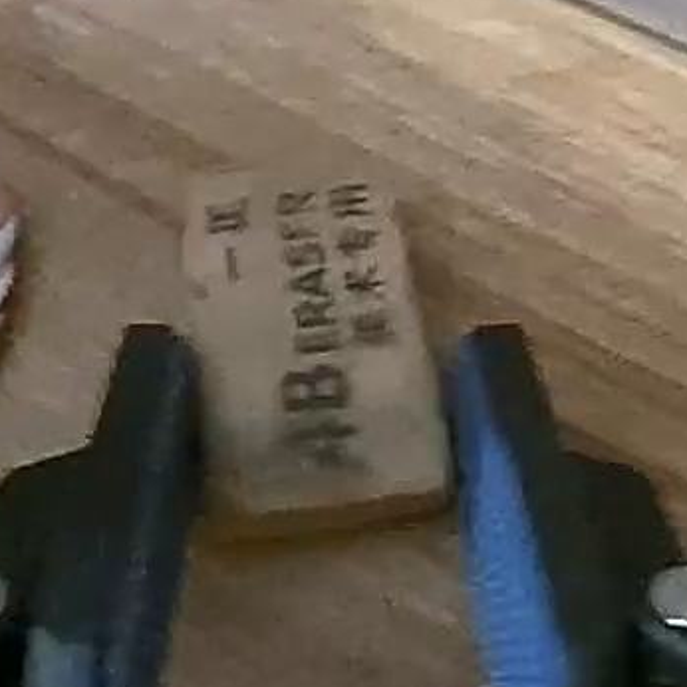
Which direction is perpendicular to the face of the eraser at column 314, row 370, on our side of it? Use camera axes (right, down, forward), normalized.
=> [0.00, -0.37, -0.93]
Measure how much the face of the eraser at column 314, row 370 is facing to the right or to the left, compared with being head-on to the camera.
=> 1° to the left
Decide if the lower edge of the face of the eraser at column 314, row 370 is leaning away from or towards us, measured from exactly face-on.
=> towards us
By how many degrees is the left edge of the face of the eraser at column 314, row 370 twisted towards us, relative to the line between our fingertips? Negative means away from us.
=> -1
